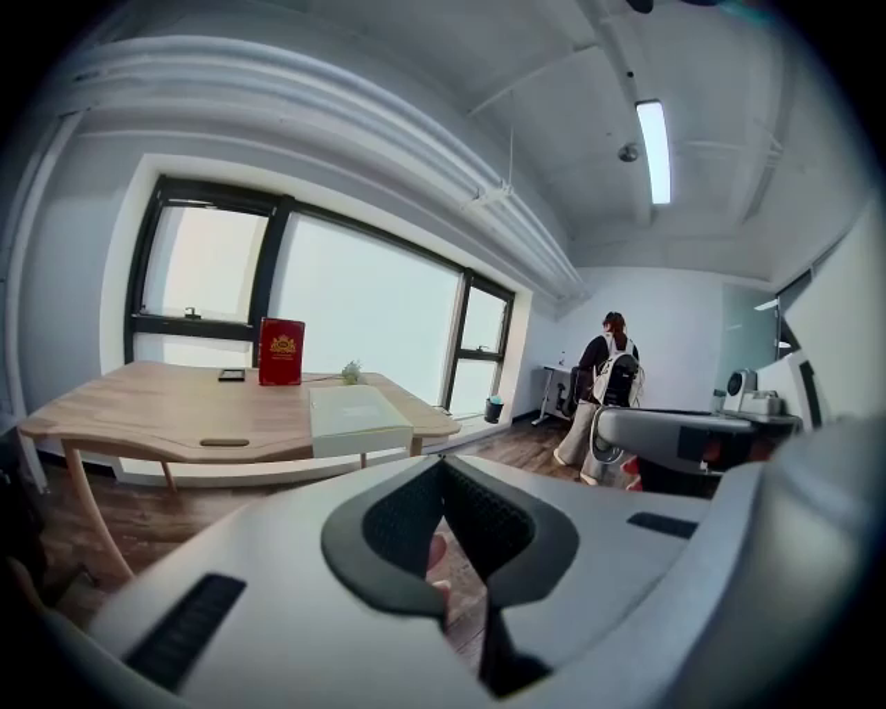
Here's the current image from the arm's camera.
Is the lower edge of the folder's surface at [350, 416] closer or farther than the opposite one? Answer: Closer
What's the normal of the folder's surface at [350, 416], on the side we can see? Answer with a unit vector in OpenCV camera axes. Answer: (0.17, -0.98, -0.14)
